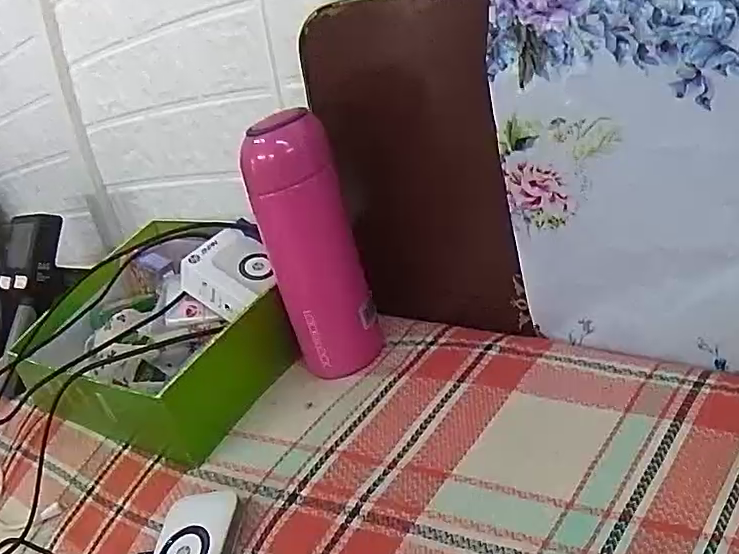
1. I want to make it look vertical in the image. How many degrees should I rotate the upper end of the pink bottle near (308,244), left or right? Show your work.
Ends: upper (272,114); lower (353,372)
Result: turn it 17 deg right
